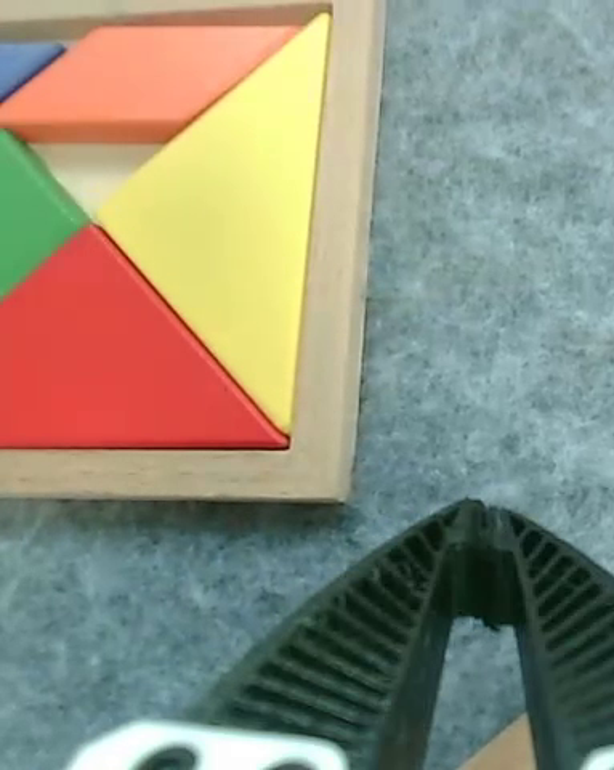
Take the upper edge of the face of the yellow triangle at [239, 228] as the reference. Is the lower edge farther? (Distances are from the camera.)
no

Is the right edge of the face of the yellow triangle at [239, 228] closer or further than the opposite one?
closer

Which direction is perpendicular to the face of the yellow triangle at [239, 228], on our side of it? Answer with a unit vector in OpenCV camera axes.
[-0.35, -0.22, -0.91]

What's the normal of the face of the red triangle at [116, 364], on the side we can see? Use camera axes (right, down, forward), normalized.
[-0.38, -0.18, -0.91]

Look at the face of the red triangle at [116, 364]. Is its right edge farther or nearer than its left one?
nearer

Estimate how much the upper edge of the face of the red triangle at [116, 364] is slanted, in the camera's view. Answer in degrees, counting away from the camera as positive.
14

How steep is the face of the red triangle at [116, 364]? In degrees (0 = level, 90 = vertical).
2 degrees

